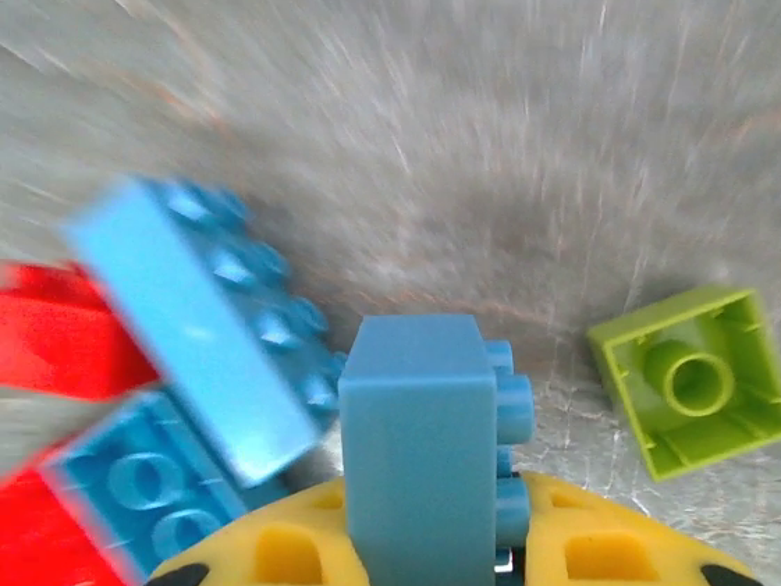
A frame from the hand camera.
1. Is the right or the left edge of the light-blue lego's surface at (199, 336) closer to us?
Right
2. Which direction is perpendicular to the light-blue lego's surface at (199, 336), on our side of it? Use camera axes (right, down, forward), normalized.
(-0.17, 0.08, -0.98)
